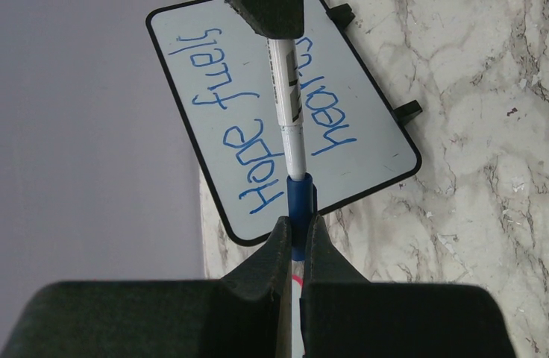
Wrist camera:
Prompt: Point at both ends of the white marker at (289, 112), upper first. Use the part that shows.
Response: (280, 38) and (297, 181)

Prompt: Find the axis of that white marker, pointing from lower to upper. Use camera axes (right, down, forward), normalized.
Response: (-0.14, -0.90, -0.42)

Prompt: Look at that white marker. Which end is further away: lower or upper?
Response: The lower end

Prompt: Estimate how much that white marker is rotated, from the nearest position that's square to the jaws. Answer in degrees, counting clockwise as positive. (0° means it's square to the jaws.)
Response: -5

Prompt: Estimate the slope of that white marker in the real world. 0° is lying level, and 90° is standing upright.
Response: 18 degrees

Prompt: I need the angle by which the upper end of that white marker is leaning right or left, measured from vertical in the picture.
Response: 7 degrees left

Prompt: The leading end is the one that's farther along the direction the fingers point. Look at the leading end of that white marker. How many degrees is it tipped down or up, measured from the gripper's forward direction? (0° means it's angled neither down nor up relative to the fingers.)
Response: 66 degrees up

